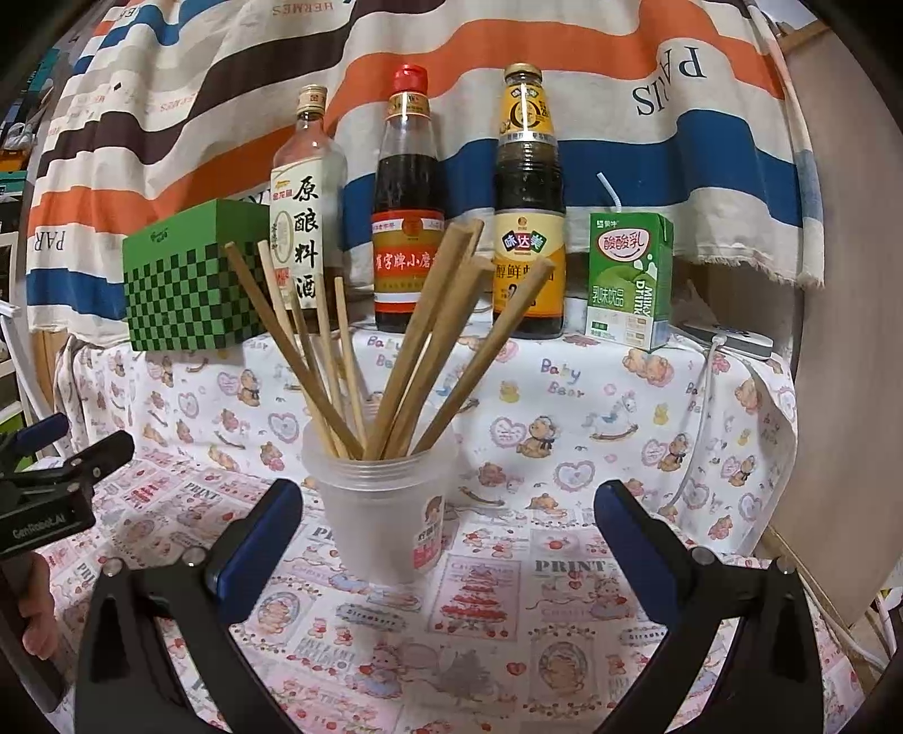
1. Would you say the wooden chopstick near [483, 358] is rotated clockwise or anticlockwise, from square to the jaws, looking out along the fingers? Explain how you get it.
Ends: lower [417, 456]; upper [548, 259]
Axis, upper to lower (right, down, forward): [-0.42, 0.70, 0.57]
Fingers: [-0.01, -0.22, 0.98]
Result: clockwise
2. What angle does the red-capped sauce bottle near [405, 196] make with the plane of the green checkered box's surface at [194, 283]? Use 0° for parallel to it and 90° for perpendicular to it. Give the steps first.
Ends: upper [415, 64]; lower [401, 332]
Axis, lower to upper (right, down, forward): [0.03, -0.98, -0.19]
Other normal: [-0.10, 0.30, -0.95]
Result: 7 degrees
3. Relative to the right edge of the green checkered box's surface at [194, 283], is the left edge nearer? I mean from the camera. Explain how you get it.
Normal (right, down, forward): [-0.10, 0.30, -0.95]
Result: nope
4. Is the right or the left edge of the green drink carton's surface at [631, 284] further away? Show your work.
Normal (right, down, forward): [-0.81, 0.13, -0.57]
Result: left
